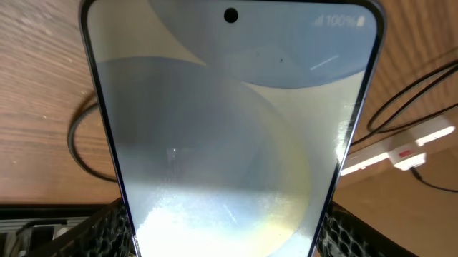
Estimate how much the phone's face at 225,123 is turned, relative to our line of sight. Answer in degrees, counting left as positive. 4
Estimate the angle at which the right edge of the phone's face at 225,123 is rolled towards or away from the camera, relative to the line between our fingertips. towards by 2 deg
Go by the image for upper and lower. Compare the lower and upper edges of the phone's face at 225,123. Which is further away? lower
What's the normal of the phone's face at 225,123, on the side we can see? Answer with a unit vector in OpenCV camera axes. (-0.05, 0.43, -0.90)
